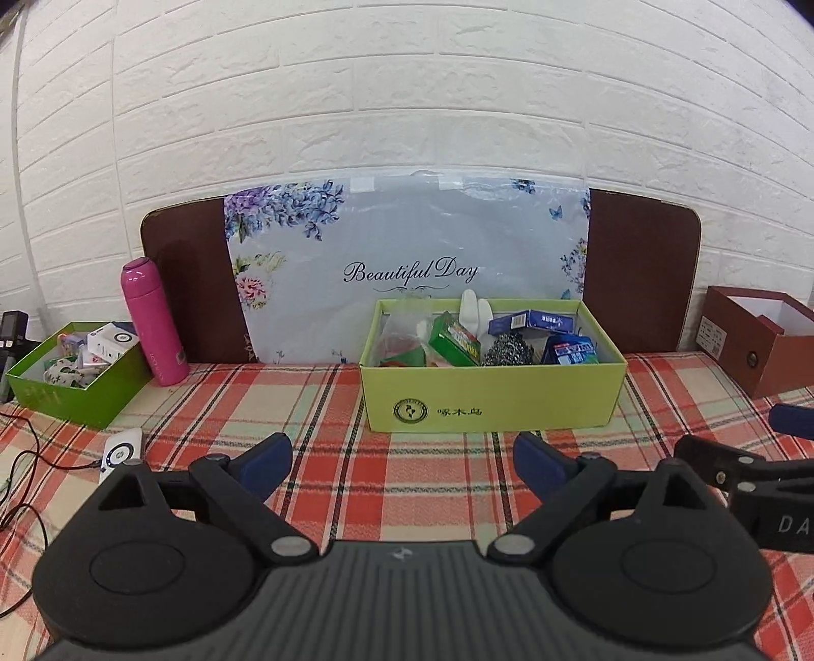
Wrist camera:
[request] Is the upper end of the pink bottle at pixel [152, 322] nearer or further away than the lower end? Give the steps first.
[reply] Ends: upper [134, 260]; lower [175, 384]
Axis, lower to upper (right, down, forward): [-0.02, -0.87, -0.49]
Result: Nearer.
